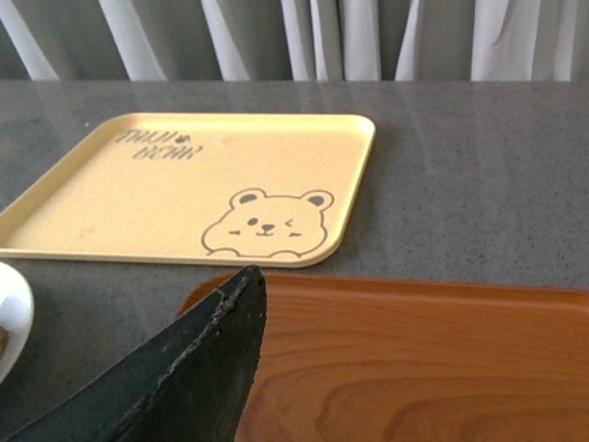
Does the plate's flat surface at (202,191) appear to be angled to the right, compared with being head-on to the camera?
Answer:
no
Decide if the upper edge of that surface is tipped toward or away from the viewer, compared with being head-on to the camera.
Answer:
away
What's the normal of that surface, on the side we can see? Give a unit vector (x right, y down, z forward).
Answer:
x=-0.18, y=-0.77, z=-0.61
